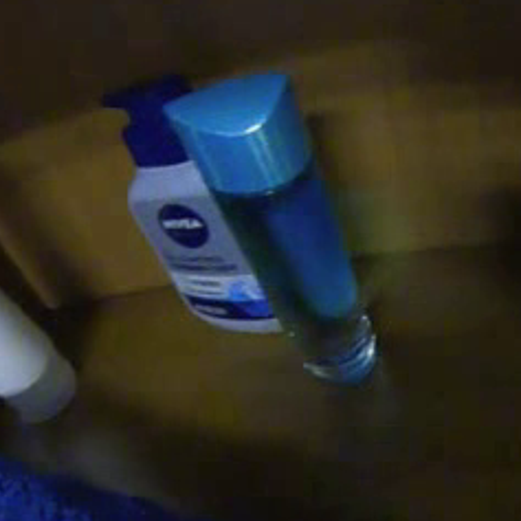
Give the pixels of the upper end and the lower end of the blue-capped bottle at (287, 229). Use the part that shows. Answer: (228, 79) and (353, 381)
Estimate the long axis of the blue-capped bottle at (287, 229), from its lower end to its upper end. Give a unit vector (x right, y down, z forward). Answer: [-0.32, -0.73, -0.61]
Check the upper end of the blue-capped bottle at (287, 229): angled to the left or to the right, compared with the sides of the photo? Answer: left
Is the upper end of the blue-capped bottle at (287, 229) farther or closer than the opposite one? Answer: closer
